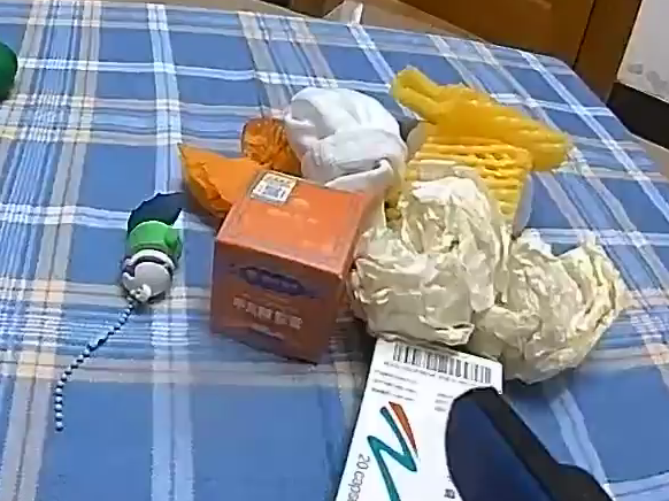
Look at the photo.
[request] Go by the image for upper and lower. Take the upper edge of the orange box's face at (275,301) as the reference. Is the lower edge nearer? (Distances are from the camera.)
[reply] No
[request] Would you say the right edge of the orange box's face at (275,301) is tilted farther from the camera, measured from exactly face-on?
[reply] No
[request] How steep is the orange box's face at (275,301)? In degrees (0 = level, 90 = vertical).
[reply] 87 deg
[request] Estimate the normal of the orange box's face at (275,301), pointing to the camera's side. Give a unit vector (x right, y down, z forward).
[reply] x=-0.23, y=0.62, z=-0.75
